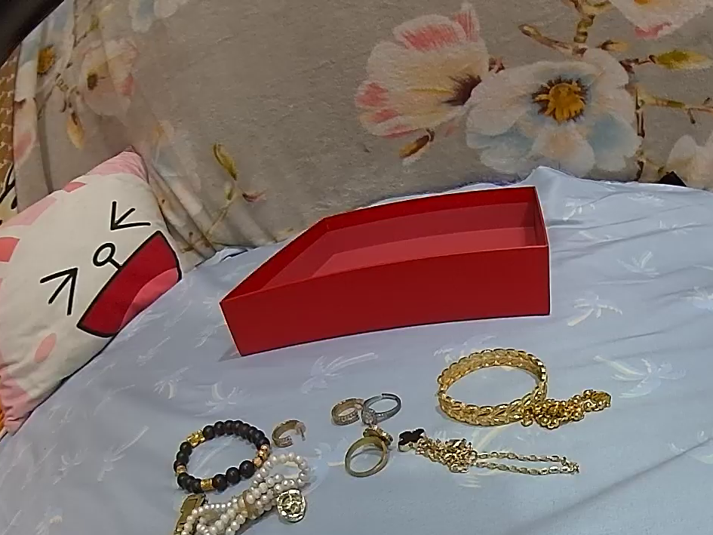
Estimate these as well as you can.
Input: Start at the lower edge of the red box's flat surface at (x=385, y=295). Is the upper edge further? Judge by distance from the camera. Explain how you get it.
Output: Normal (right, down, forward): [-0.27, 0.34, -0.90]
Result: no
